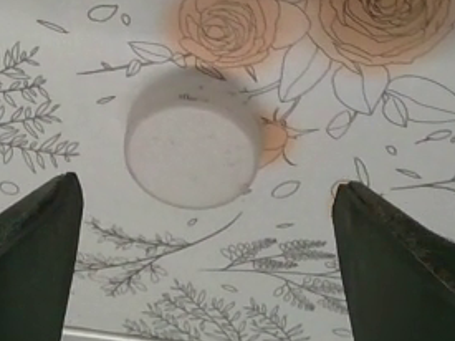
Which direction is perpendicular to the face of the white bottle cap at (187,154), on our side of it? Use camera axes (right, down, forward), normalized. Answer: x=-0.15, y=0.56, z=-0.81
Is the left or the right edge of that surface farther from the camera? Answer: Left
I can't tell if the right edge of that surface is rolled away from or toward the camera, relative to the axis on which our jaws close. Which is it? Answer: Toward
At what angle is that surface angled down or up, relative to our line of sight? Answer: 34 deg down
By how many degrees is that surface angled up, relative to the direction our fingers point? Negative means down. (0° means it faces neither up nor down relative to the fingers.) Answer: 20
